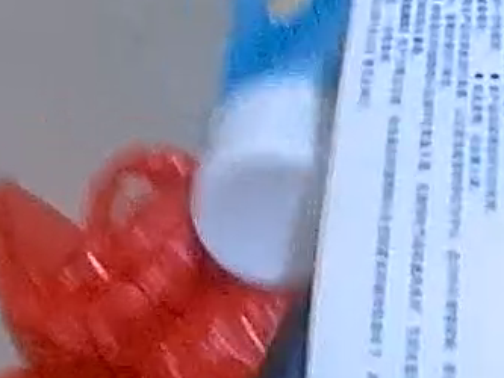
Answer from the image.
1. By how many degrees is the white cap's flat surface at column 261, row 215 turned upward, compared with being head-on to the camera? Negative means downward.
-32
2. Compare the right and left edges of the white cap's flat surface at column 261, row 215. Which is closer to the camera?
Right.
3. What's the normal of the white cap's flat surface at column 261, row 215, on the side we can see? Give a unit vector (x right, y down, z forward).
(-0.33, 0.47, -0.82)
